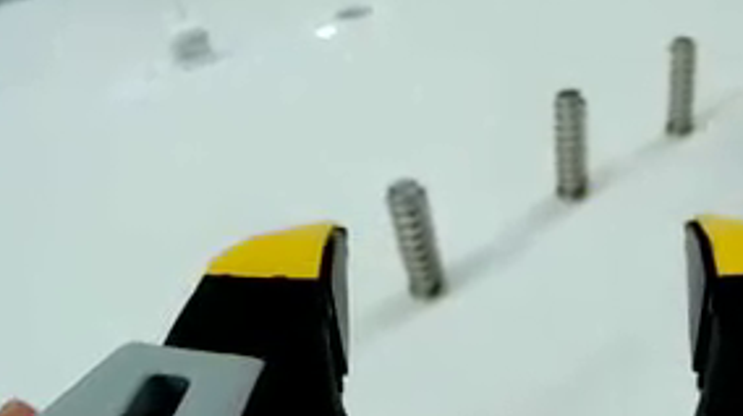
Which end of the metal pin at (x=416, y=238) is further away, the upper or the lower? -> The lower end.
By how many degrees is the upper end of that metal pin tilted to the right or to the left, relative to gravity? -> 0 degrees.
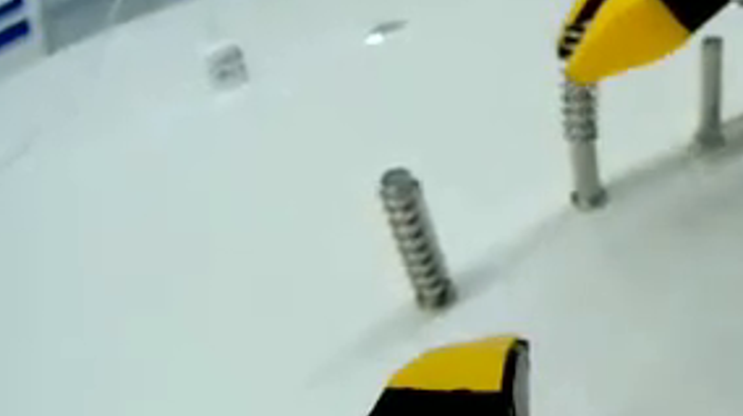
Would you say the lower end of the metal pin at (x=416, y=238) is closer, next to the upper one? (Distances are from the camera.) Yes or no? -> No.
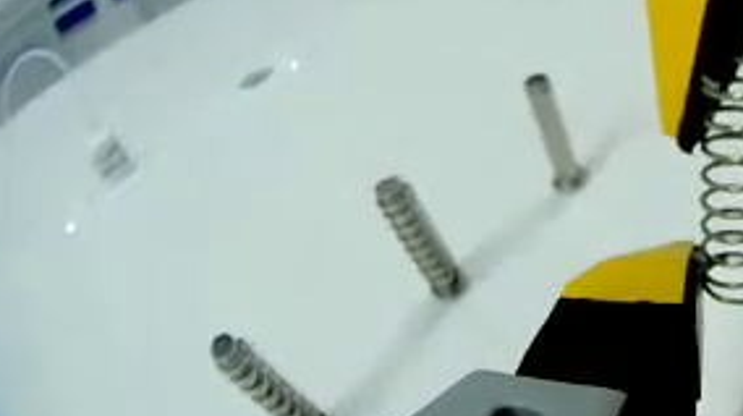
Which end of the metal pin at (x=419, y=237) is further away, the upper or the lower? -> The lower end.
